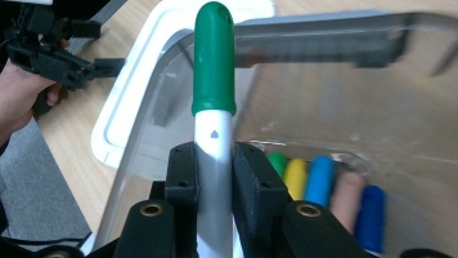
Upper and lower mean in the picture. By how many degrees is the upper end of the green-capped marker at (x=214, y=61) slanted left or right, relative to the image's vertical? 2° right
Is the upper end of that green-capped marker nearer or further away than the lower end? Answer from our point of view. further away
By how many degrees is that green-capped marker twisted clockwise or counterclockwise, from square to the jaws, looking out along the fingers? 3° clockwise
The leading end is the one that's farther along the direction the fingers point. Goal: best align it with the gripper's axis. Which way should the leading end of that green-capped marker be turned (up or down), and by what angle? turn it 63° down
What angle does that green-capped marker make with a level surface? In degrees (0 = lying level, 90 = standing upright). 10°
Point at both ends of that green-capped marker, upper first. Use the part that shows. (x=216, y=3) and (x=213, y=114)
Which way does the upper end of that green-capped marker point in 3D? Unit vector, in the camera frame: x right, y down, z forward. [0.01, -0.97, 0.25]
